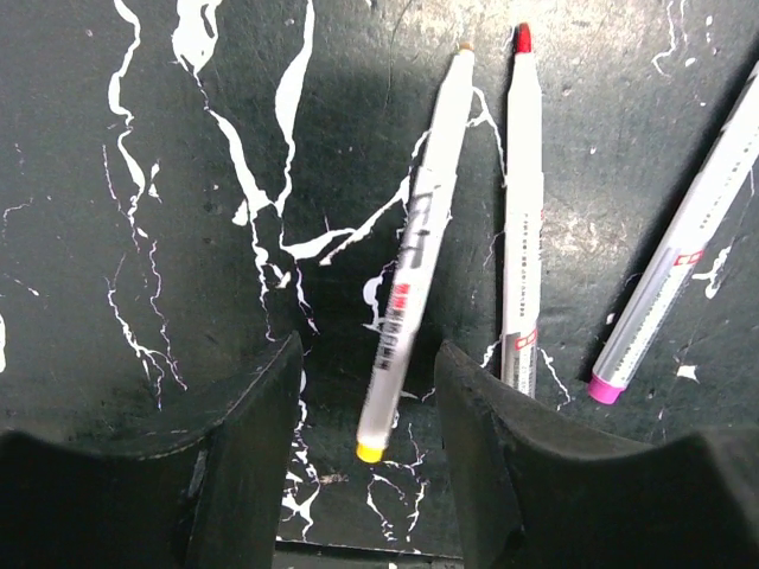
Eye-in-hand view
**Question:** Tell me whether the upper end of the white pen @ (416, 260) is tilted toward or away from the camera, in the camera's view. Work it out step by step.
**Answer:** Ends: upper (469, 44); lower (366, 461)
Axis, lower to upper (right, down, forward): (0.21, -0.93, -0.31)
Result: toward the camera

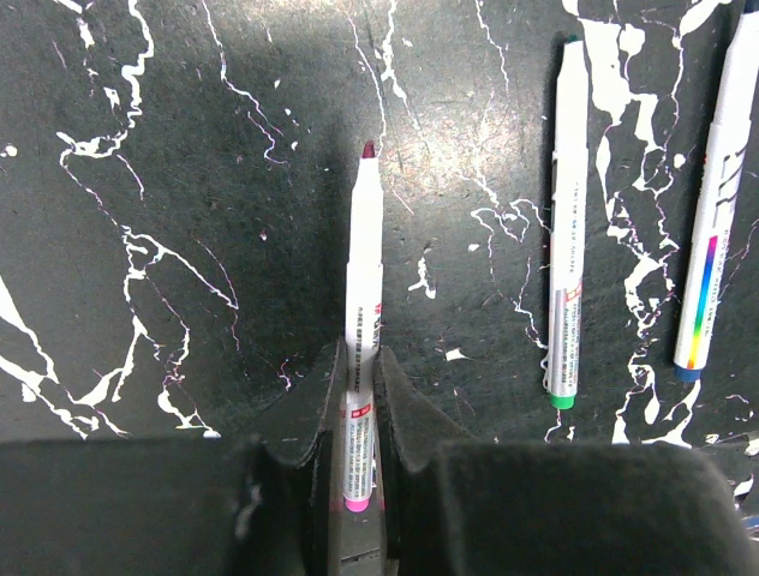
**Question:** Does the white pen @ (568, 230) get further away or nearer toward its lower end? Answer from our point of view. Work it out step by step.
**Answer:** Ends: lower (560, 408); upper (574, 36)
Axis, upper to lower (right, down, forward): (0.14, 0.89, 0.43)
Result: further away

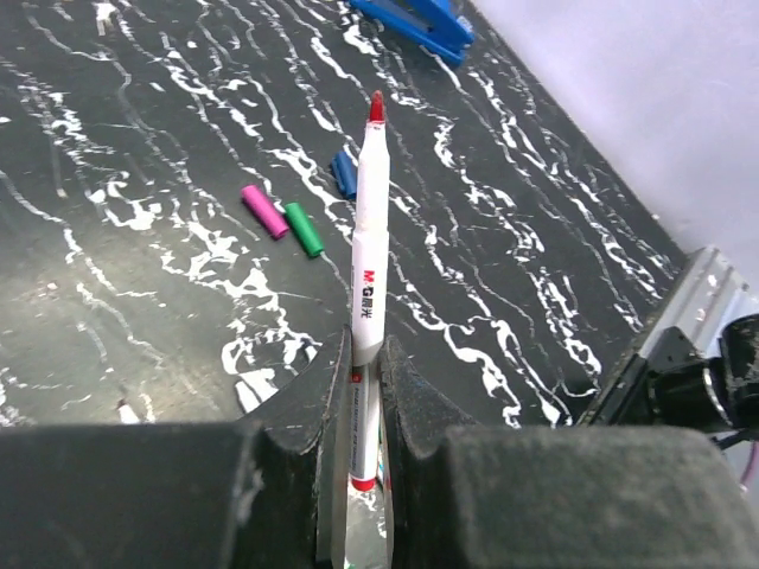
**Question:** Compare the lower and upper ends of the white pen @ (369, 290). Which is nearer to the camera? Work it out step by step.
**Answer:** Ends: upper (376, 91); lower (363, 491)
Axis, lower to upper (right, down, forward): (0.04, -0.92, -0.38)
Result: the upper end

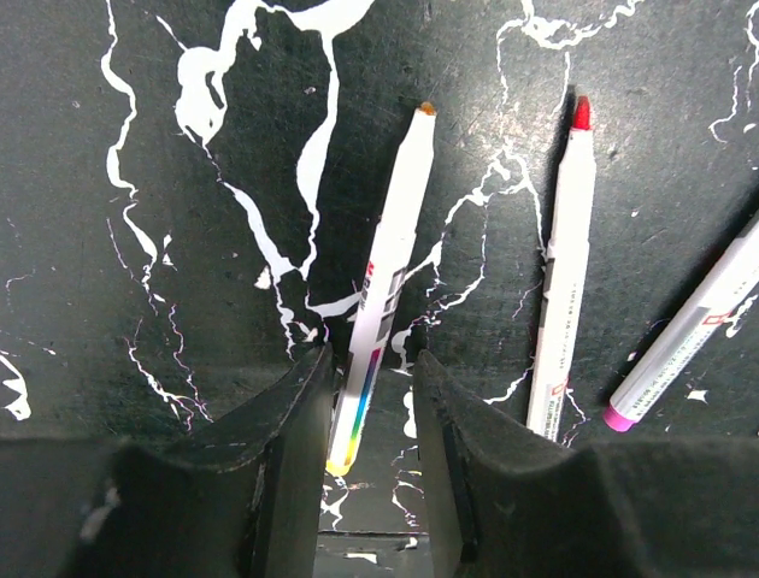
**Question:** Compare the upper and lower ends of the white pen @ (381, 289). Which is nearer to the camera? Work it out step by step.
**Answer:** Ends: upper (428, 103); lower (335, 475)
Axis, lower to upper (right, down, forward): (0.21, -0.83, -0.52)
Result: the upper end

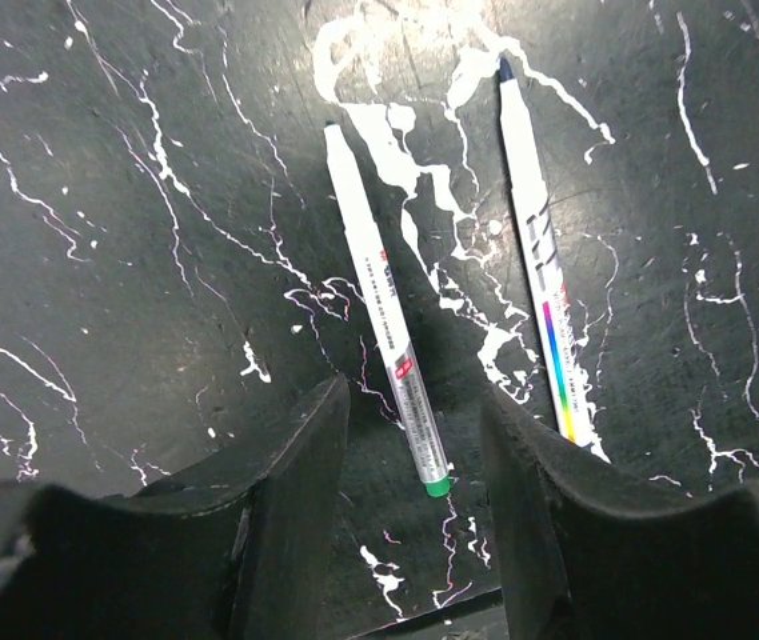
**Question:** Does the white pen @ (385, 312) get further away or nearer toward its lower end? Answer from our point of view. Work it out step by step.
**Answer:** Ends: lower (441, 496); upper (328, 124)
Axis, upper to lower (right, down, forward): (0.28, 0.92, 0.28)
Result: further away

